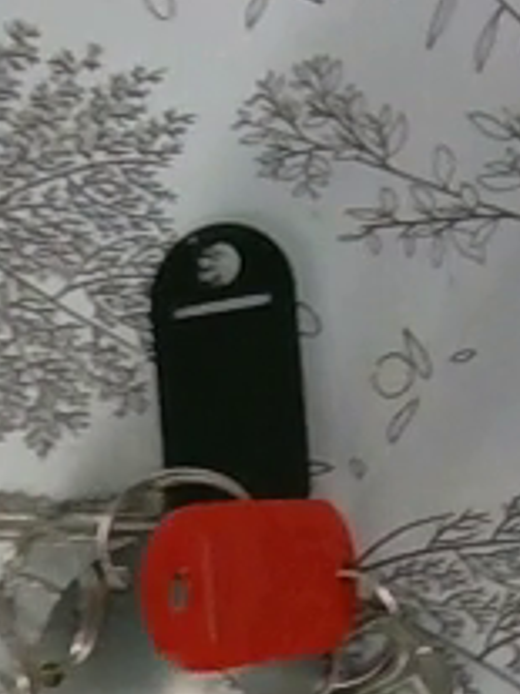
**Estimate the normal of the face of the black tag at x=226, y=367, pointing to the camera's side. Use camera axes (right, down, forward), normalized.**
x=-0.22, y=-0.13, z=-0.97

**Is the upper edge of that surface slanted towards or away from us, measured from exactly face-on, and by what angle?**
7 degrees away.

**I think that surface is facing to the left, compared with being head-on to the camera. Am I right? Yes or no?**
Yes.

